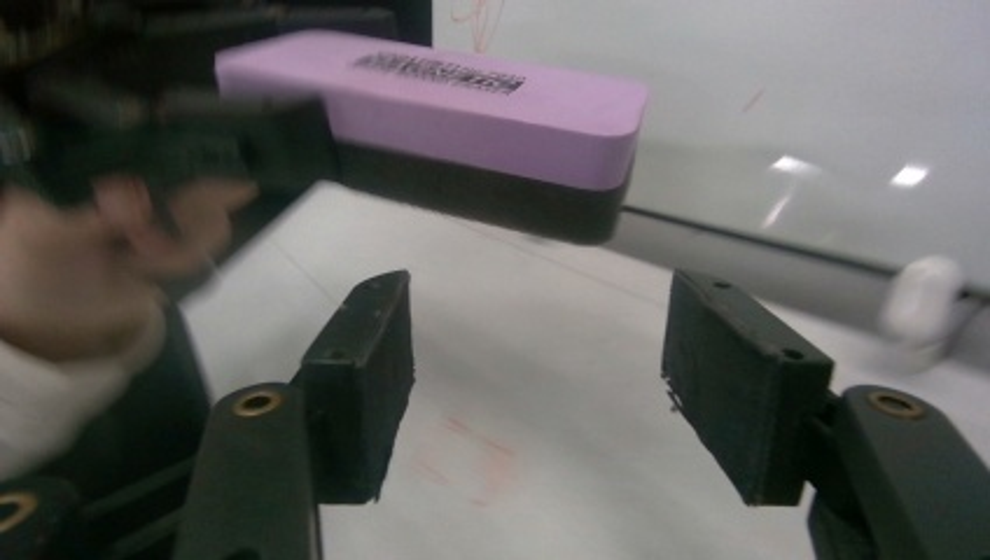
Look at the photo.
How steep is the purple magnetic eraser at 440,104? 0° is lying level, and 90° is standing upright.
28°

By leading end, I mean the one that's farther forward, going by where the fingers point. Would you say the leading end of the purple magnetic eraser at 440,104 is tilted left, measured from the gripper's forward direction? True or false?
True

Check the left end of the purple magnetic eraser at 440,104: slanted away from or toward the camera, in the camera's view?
Away

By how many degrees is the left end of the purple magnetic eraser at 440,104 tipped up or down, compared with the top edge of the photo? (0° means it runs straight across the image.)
Up by 15°

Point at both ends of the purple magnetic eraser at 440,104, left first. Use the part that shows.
218,46 and 634,155

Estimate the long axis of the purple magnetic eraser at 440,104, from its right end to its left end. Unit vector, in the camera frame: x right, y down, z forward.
x=-0.90, y=-0.33, z=0.29

